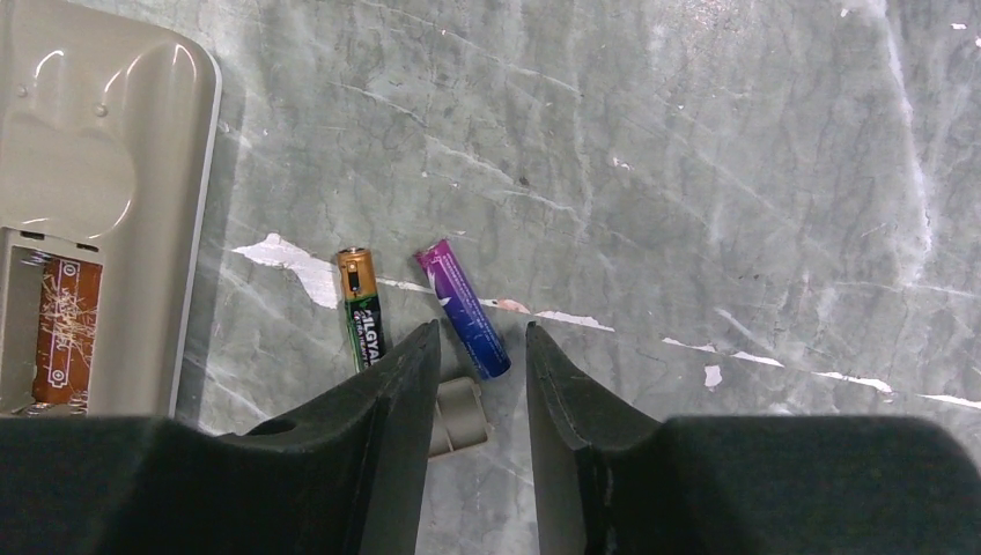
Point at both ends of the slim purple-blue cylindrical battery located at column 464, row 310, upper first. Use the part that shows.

column 431, row 245 and column 498, row 376

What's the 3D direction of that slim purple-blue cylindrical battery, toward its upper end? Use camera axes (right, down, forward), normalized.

x=-0.44, y=-0.88, z=-0.17

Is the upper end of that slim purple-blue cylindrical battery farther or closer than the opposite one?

Closer.

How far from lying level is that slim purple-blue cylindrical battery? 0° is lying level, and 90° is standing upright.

1°.

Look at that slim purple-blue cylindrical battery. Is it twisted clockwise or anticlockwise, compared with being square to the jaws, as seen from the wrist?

Anticlockwise.

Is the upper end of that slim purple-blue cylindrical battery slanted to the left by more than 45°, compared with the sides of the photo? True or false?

False.

